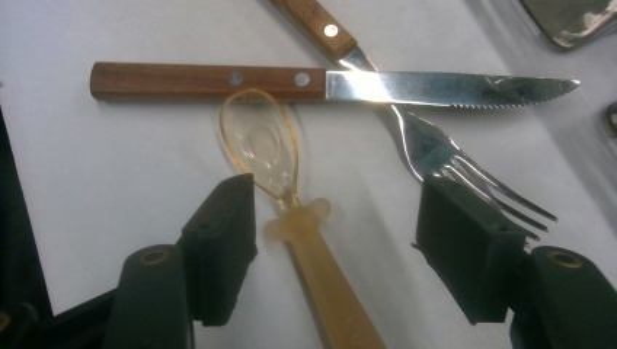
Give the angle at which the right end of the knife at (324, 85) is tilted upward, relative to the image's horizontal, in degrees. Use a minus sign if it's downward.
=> -2
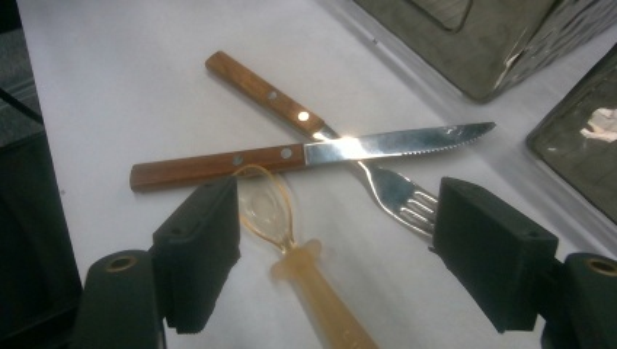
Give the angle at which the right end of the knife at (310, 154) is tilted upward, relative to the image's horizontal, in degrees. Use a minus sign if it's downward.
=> 7
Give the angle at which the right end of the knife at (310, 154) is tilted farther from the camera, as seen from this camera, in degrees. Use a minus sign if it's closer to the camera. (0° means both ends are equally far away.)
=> 2
